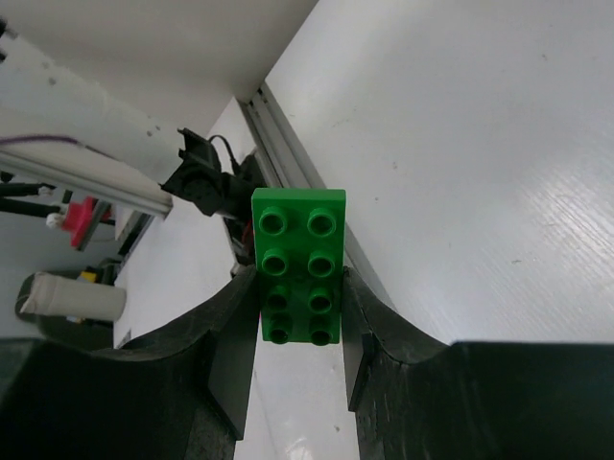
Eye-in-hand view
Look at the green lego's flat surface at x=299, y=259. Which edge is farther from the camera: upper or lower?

lower

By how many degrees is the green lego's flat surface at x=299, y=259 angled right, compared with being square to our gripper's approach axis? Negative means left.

0

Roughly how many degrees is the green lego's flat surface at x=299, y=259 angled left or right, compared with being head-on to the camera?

3° left

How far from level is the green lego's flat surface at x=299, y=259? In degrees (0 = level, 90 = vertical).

61°

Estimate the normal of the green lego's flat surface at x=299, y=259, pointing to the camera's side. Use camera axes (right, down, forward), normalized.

(-0.03, 0.41, -0.91)

